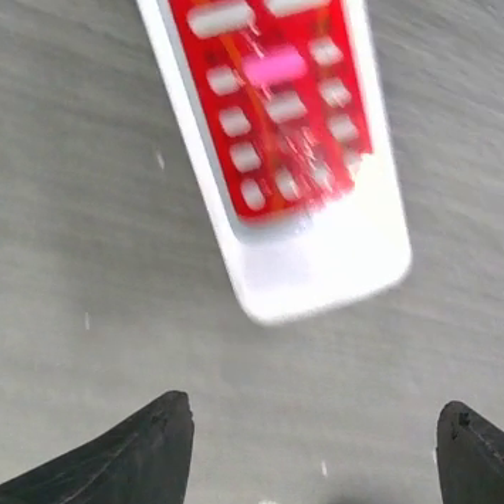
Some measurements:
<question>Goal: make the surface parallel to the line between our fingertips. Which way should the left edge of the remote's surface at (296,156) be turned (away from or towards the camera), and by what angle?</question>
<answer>turn it away from the camera by 13°</answer>
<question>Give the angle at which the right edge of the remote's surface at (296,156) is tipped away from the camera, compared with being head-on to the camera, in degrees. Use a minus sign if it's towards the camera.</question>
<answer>10</answer>
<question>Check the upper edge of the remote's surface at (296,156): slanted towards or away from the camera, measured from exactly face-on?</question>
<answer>towards</answer>
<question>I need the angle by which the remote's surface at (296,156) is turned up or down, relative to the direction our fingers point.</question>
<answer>up by 24°</answer>
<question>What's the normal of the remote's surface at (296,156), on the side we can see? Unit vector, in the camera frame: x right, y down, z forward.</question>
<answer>[0.11, 0.30, -0.95]</answer>
